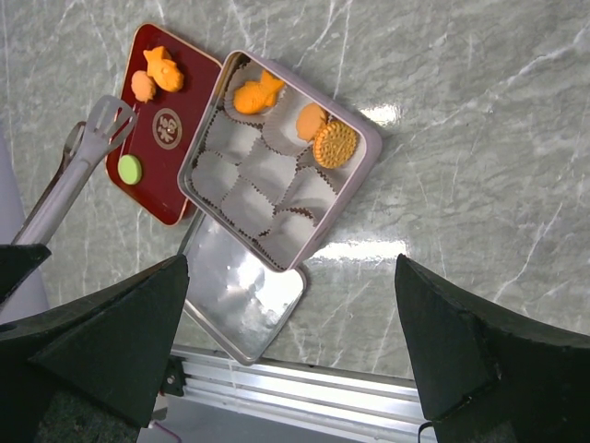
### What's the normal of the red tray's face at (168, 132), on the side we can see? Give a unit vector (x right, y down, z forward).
[-0.47, 0.21, -0.86]

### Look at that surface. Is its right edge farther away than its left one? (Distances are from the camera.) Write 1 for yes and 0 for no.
0

